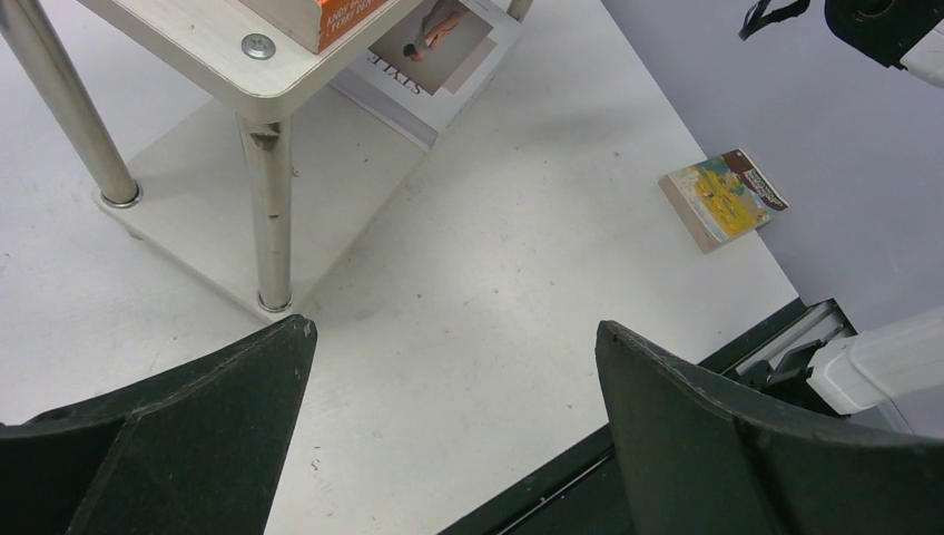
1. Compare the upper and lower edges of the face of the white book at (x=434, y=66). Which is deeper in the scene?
Upper
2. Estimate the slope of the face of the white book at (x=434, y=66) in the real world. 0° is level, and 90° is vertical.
2 degrees
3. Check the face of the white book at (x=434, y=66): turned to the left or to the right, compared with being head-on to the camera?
Right
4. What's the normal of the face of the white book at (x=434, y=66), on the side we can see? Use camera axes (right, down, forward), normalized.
(0.34, -0.36, -0.87)
